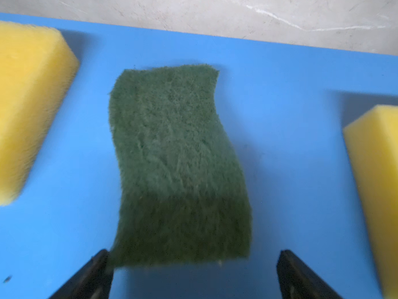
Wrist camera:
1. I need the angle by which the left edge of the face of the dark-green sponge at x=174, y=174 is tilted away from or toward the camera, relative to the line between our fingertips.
2 degrees toward the camera
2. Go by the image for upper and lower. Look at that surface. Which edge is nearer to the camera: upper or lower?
the lower edge
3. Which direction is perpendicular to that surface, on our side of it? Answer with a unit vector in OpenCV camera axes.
x=0.05, y=-0.34, z=-0.94
